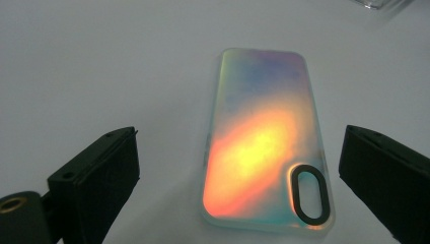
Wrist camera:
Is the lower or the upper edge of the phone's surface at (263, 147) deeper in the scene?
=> Upper.
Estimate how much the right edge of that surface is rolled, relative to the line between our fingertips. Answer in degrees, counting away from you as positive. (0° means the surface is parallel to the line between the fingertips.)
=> 1
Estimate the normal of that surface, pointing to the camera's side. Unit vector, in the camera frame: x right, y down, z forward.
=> x=0.02, y=-0.59, z=-0.81
